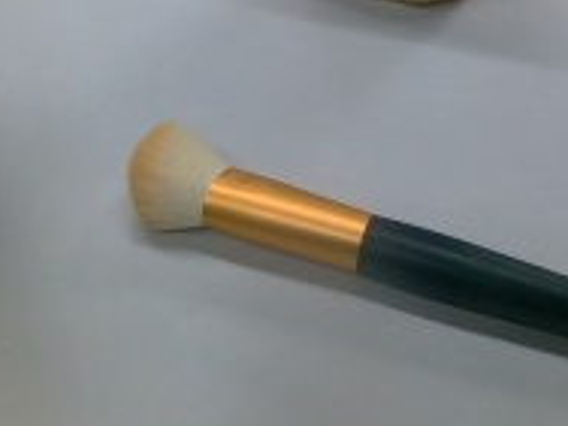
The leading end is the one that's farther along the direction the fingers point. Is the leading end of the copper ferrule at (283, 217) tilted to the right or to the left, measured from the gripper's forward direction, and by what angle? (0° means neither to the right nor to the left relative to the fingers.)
66 deg to the left
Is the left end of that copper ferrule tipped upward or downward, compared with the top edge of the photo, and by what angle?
17 deg upward
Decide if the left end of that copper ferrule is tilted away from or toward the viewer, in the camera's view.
away from the viewer
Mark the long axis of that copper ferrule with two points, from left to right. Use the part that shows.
(206, 193) and (363, 242)
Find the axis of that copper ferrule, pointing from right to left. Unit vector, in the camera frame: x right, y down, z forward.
(-0.93, -0.28, 0.25)
